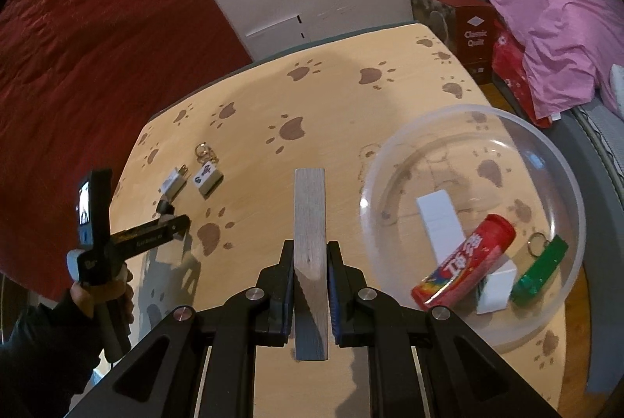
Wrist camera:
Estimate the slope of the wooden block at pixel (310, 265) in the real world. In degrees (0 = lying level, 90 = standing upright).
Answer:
13°
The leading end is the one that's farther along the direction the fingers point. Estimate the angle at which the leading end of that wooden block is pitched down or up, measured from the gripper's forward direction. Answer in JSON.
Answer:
{"direction": "up", "degrees": 58}
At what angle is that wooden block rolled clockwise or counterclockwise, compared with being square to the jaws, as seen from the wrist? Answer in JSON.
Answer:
{"direction": "counterclockwise", "degrees": 2}
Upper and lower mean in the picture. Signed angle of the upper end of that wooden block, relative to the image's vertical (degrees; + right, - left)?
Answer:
-2
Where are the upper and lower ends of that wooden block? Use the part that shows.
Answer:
(307, 168) and (313, 360)
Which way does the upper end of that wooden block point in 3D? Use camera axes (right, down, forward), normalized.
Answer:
[-0.03, -0.98, 0.20]
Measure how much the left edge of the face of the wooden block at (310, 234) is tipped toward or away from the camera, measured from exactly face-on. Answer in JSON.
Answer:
{"direction": "none", "degrees": 0}
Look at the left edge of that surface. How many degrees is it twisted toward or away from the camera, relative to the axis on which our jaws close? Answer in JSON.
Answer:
{"direction": "none", "degrees": 0}
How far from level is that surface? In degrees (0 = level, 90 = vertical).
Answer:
23°
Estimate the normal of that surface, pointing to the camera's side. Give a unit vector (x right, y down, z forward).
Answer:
[0.00, -0.22, -0.97]
